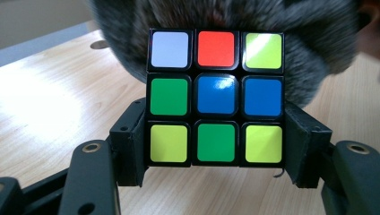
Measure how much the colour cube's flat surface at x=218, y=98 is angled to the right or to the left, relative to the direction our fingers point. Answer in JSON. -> {"direction": "left", "degrees": 1}
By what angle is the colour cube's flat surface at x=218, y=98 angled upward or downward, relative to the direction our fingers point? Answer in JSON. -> {"direction": "up", "degrees": 19}
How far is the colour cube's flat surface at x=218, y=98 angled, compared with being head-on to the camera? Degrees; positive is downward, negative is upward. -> -4
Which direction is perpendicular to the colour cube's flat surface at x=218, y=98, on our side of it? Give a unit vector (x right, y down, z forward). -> [-0.02, -0.02, -1.00]
